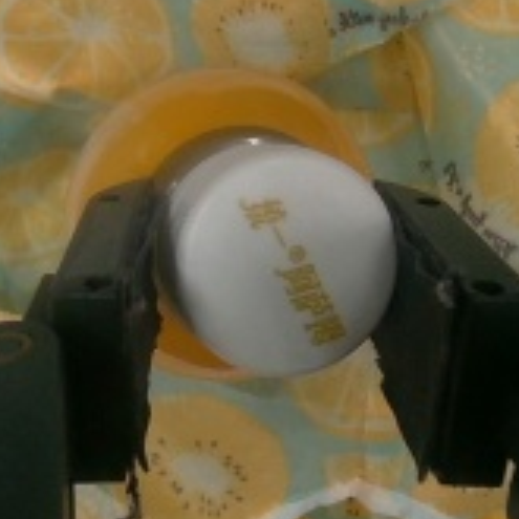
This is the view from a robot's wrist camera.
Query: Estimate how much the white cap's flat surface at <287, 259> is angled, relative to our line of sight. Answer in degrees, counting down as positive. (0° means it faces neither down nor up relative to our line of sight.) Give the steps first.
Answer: Normal (right, down, forward): (0.20, 0.06, -0.98)
Result: 3
